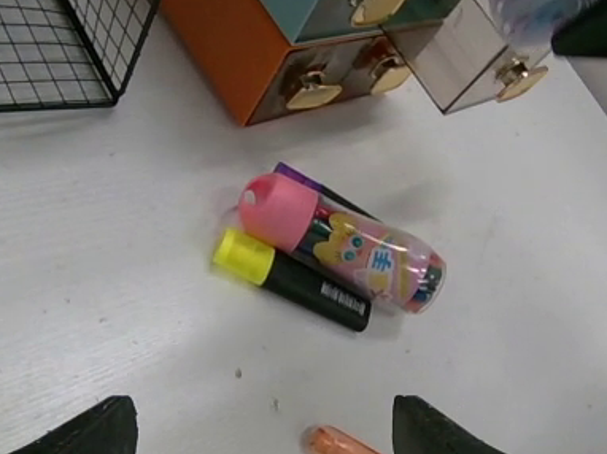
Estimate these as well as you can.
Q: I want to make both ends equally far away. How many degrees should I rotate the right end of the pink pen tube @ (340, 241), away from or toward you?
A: Turn it 13 degrees toward me
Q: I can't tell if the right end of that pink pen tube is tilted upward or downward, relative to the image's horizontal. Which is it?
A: Down
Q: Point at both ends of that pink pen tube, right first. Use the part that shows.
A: (439, 288) and (241, 195)
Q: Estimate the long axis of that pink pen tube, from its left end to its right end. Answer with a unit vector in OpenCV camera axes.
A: (0.90, 0.41, 0.16)
